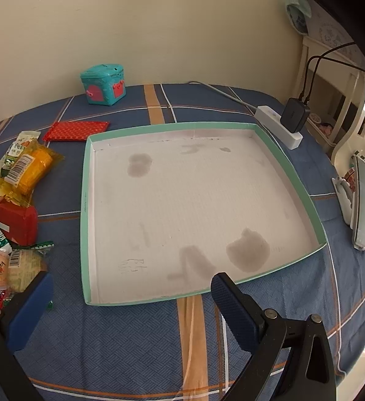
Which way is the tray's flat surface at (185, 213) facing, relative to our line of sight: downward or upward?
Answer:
up
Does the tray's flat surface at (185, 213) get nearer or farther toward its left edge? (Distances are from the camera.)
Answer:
nearer
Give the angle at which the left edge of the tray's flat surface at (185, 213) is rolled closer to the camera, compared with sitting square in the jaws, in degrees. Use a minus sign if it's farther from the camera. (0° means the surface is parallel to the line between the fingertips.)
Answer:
-6
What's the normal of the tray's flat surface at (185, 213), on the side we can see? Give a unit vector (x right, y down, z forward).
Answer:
[0.12, -0.56, -0.82]
